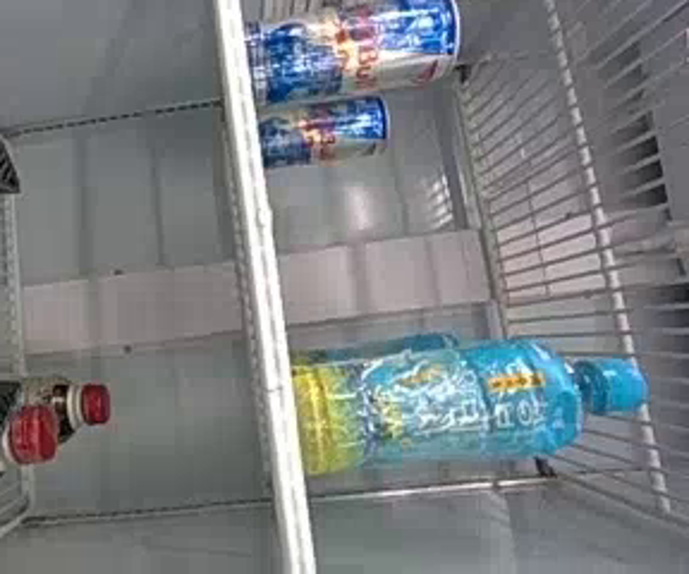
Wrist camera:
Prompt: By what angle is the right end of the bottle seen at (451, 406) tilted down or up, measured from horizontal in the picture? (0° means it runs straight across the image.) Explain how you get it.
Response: Ends: right (645, 385); left (297, 422)
Result: 6° up

